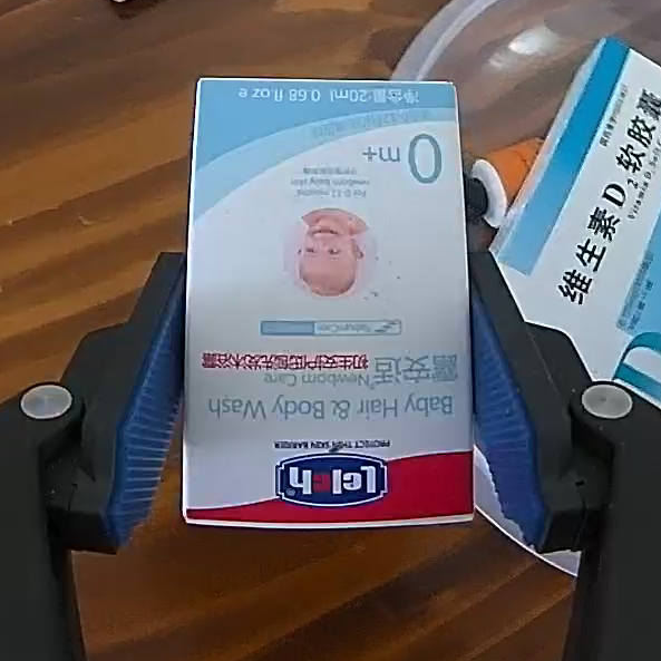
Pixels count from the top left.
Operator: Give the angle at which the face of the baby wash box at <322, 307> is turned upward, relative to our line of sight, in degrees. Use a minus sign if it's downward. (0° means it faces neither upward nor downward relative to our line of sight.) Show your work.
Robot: Normal (right, down, forward): x=0.05, y=-0.03, z=-1.00
Result: 4
